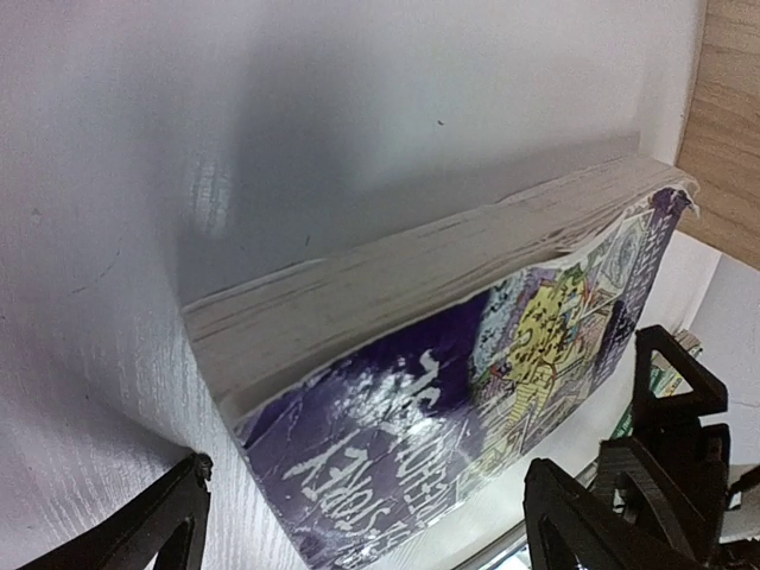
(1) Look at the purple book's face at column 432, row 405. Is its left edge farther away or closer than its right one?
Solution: closer
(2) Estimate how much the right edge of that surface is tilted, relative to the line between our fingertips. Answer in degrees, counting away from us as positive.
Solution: 33
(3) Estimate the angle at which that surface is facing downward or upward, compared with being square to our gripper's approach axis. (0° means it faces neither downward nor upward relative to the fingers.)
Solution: down by 8 deg
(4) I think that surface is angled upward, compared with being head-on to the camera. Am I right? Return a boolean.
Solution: false
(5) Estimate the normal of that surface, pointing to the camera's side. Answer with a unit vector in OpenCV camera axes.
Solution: x=0.57, y=0.47, z=-0.68
